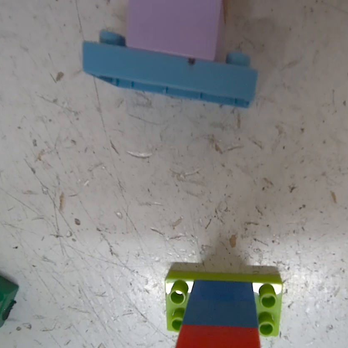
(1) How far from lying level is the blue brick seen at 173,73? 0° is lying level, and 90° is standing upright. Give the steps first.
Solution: Ends: right 256,89; left 82,55
Axis, left to right (right, down, forward): (0.97, 0.16, -0.16)
Up: (-0.17, 0.09, -0.98)
Result: 0°.
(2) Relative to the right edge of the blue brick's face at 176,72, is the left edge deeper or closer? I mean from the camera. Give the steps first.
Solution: Normal (right, down, forward): (-0.17, 0.11, -0.98)
Result: Deeper.
